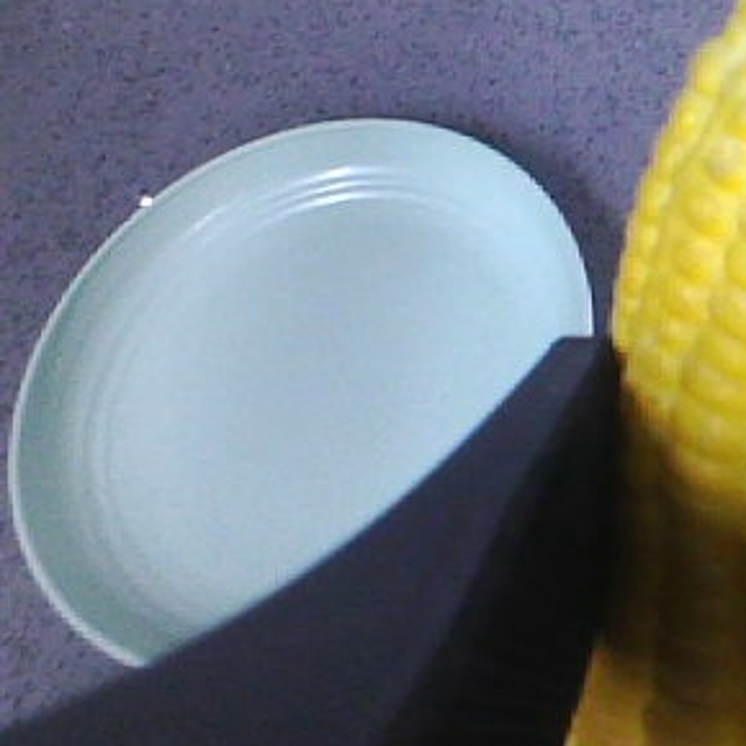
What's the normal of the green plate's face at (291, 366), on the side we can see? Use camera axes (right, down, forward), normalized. (-0.36, -0.37, -0.86)
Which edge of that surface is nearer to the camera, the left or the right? Right
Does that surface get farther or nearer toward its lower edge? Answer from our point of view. Nearer
